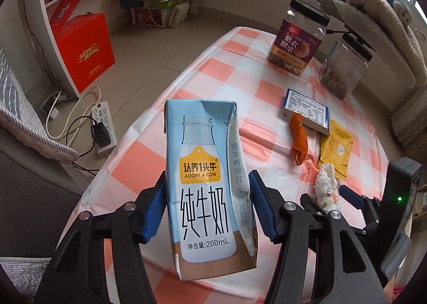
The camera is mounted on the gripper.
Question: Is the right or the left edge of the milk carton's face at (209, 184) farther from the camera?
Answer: The right edge.

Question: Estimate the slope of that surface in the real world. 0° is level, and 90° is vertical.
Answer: 8 degrees.

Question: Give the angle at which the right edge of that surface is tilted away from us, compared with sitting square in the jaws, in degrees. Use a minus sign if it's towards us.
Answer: 11

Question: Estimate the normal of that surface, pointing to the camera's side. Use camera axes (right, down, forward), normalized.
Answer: x=0.22, y=-0.31, z=-0.93

